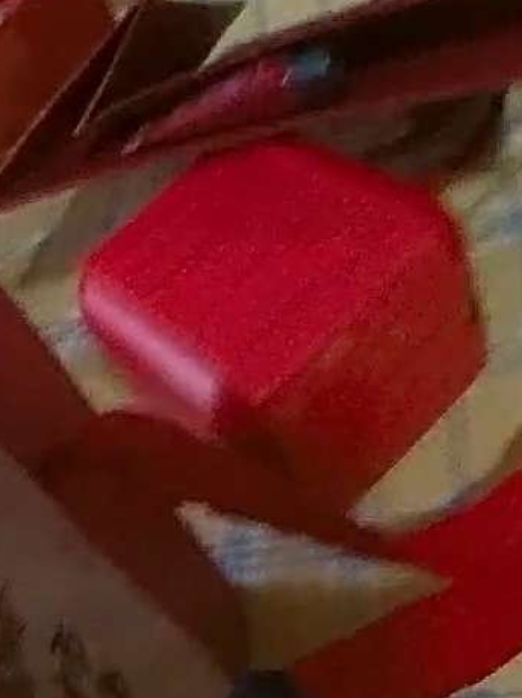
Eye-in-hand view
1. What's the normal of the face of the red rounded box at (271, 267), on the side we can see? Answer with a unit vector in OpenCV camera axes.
(-0.31, -0.58, -0.75)
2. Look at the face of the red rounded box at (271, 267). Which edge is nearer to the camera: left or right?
the right edge
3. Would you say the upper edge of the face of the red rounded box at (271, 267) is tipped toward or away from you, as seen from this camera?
away from me
